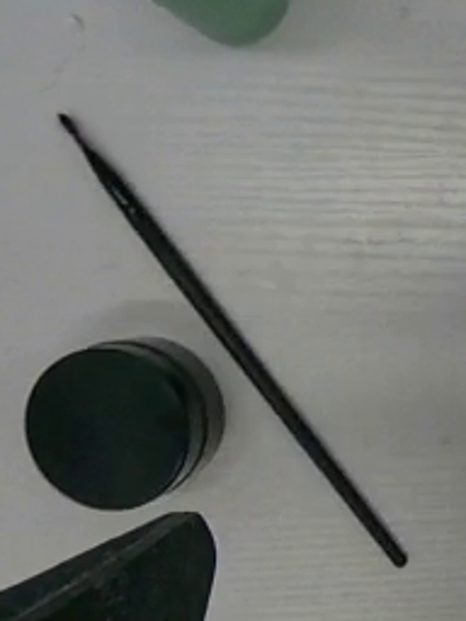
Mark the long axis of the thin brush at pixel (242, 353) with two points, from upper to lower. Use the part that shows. (61, 115) and (403, 564)
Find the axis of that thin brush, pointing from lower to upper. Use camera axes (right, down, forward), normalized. (-0.58, -0.80, 0.12)
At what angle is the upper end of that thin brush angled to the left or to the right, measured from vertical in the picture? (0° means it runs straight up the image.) Left by 37 deg
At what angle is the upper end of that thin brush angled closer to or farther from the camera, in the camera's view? Farther by 5 deg
